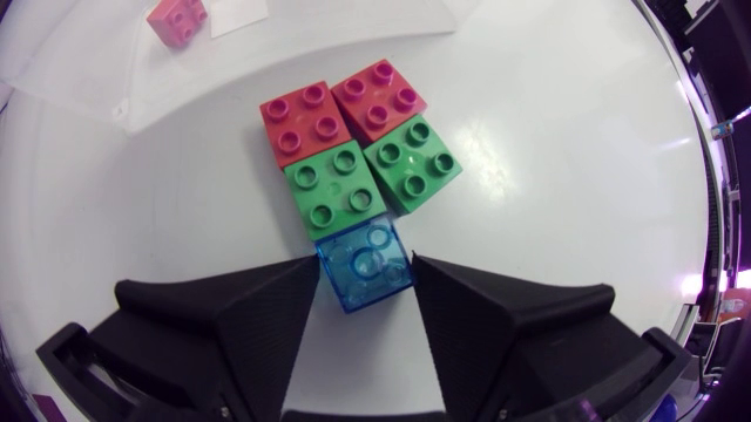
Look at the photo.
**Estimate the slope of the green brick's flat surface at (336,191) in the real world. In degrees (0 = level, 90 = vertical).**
1°

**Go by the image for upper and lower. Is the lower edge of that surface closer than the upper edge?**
yes

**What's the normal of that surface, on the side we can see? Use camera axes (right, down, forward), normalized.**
[0.10, -0.10, -0.99]

